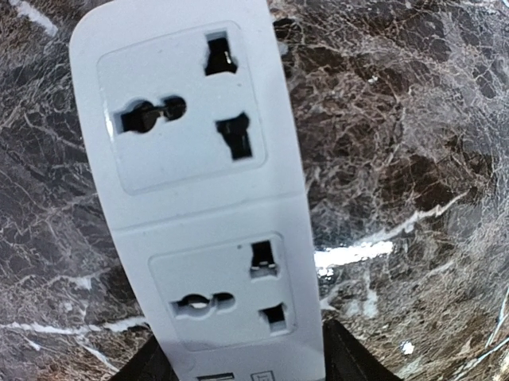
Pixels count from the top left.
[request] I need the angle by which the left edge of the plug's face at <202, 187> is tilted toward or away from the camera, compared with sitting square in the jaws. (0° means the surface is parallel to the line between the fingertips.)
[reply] 4 degrees toward
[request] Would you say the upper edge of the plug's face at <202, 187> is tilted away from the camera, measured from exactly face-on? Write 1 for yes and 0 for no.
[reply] 0
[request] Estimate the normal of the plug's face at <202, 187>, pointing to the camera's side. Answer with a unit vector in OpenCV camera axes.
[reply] x=0.08, y=0.21, z=-0.97
